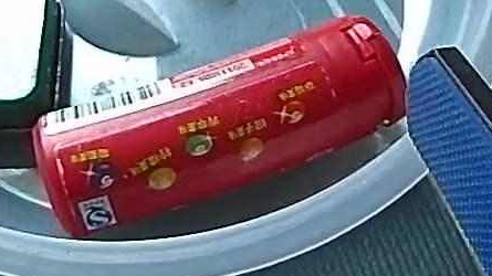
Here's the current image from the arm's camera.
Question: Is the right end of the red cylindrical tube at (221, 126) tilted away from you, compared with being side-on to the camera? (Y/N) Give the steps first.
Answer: Ends: right (394, 52); left (43, 186)
Axis, left to right (right, down, forward): (0.91, -0.36, 0.20)
Result: Y

